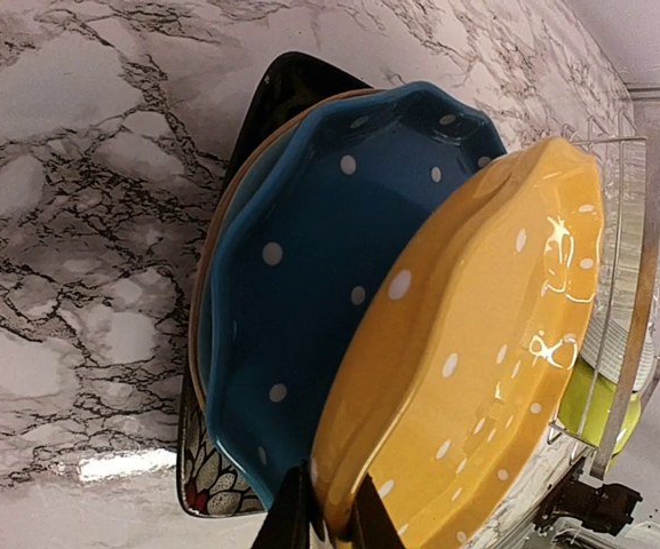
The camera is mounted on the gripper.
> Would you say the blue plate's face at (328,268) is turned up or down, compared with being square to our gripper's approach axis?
Up
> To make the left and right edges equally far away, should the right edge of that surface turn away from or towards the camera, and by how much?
Turn it towards the camera by 36°
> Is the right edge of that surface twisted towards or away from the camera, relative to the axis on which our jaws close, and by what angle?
Away from the camera by 36°
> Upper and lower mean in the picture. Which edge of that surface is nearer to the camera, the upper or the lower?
The upper edge
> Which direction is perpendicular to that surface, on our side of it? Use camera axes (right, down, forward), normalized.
[0.59, 0.13, -0.80]
